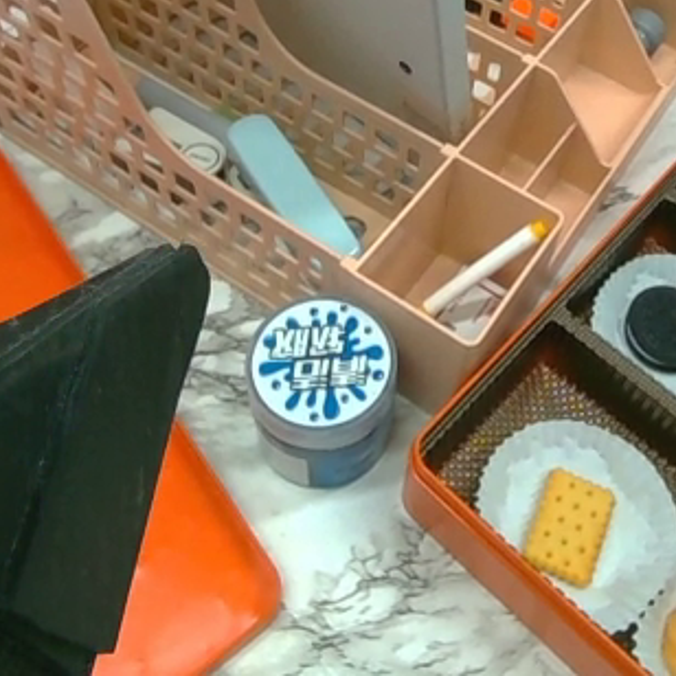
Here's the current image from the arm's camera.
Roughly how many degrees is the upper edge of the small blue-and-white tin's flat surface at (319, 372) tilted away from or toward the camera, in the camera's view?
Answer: 25 deg away
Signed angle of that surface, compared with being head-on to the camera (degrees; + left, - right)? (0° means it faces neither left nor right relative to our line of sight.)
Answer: 6
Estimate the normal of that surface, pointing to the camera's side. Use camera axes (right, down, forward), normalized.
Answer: x=-0.08, y=-0.45, z=-0.89
